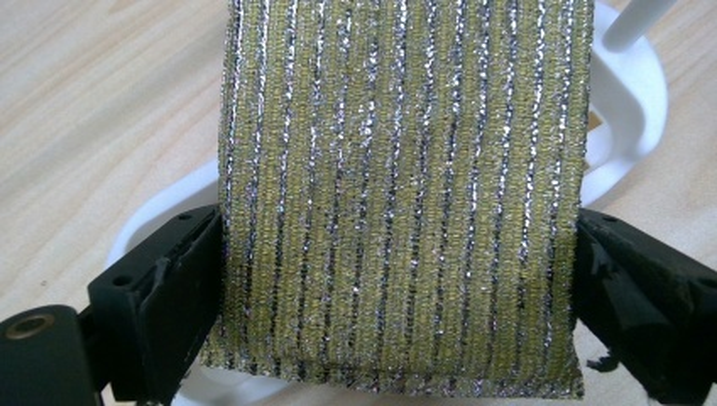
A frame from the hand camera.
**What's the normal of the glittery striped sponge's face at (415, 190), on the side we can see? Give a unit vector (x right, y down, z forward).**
[-0.06, 0.03, -1.00]

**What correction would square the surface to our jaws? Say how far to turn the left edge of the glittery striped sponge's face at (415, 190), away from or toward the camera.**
Turn it 4 degrees toward the camera

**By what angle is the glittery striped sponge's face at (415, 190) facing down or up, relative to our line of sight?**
0 degrees

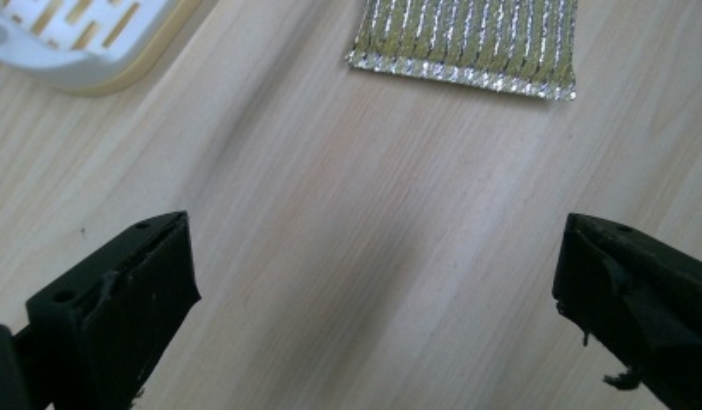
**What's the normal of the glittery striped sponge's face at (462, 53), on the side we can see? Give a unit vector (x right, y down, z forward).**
[0.02, -0.12, -0.99]

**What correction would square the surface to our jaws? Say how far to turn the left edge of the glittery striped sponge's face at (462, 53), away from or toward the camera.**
Turn it 1 degree toward the camera

